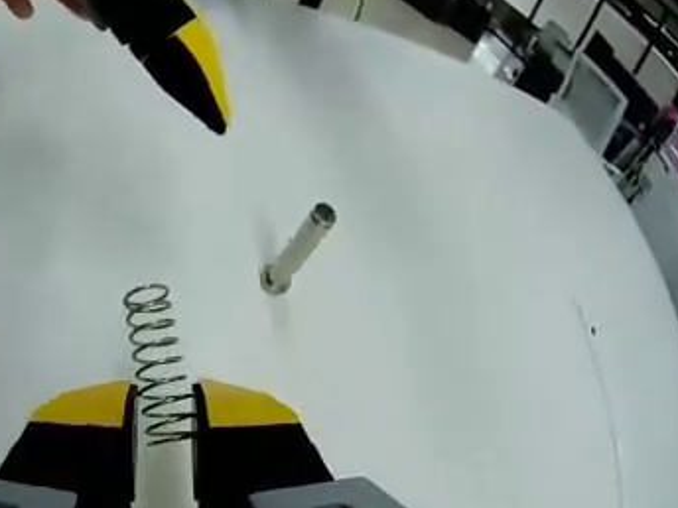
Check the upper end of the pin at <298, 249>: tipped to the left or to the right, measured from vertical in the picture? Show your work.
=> Ends: upper <331, 206>; lower <265, 291>
Result: To the right
